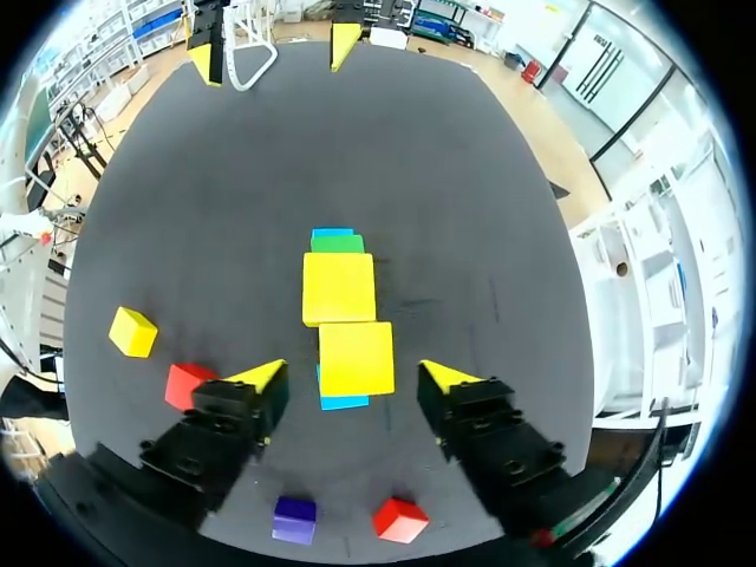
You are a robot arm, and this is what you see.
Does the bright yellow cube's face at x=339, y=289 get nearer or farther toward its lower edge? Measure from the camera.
nearer
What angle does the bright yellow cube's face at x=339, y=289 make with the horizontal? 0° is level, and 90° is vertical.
1°
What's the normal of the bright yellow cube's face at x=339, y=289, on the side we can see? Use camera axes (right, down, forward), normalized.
[0.20, -0.27, -0.94]
